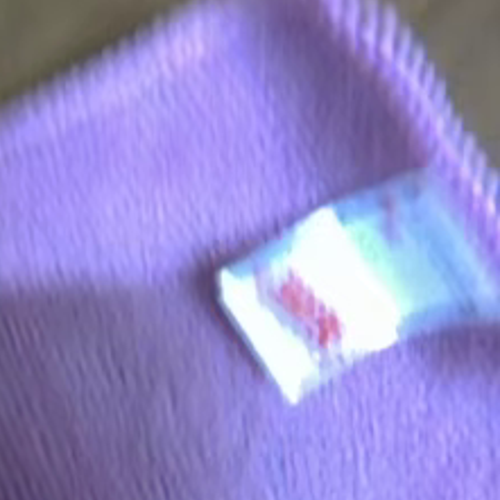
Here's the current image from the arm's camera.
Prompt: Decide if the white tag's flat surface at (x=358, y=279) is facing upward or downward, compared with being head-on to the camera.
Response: upward

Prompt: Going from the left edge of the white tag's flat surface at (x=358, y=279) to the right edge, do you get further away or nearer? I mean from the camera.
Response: further away

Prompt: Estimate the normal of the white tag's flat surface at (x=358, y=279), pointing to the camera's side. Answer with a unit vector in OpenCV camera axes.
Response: x=0.28, y=-0.32, z=-0.90

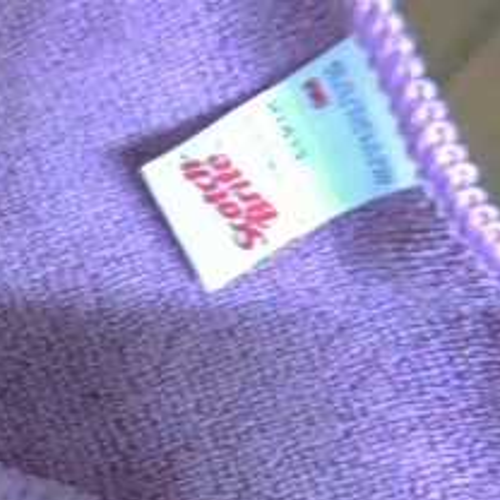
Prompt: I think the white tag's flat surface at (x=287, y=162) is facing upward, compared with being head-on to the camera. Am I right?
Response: yes

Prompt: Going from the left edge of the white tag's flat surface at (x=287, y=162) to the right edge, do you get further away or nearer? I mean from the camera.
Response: further away

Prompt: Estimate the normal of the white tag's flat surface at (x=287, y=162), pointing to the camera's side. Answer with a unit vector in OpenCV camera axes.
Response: x=0.27, y=-0.24, z=-0.93

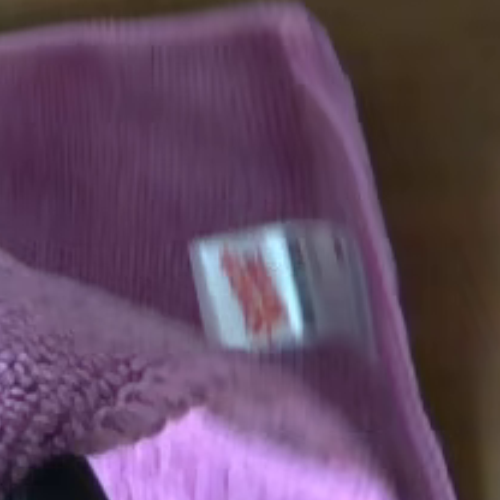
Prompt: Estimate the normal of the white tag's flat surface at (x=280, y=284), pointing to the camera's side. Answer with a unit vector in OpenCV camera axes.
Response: x=-0.39, y=0.06, z=-0.92

